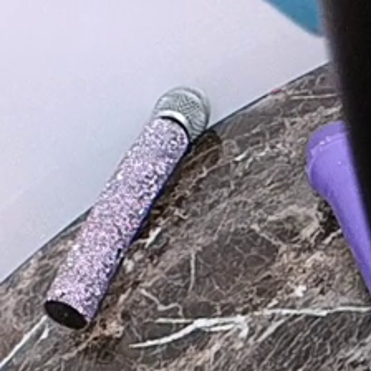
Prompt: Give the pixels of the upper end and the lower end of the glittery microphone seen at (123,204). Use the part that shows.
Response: (199,93) and (59,323)

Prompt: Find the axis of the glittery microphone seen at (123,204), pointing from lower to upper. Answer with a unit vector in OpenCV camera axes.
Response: x=0.38, y=-0.65, z=0.66

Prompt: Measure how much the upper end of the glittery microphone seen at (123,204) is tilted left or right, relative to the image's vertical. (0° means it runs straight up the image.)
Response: 31° right

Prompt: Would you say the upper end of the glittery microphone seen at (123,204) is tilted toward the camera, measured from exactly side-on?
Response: no

